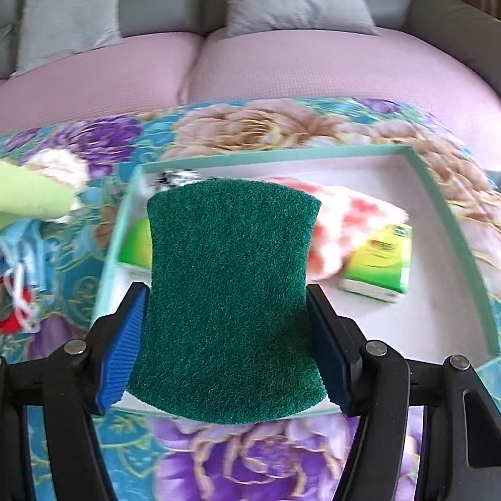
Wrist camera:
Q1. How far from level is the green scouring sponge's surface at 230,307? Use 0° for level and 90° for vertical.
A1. 15 deg

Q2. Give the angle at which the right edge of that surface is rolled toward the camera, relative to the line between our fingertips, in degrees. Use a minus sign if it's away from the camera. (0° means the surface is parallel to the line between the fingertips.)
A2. 4

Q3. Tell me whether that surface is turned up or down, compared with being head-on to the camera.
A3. up

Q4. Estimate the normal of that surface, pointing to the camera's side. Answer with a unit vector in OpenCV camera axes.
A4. [0.02, -0.32, -0.95]

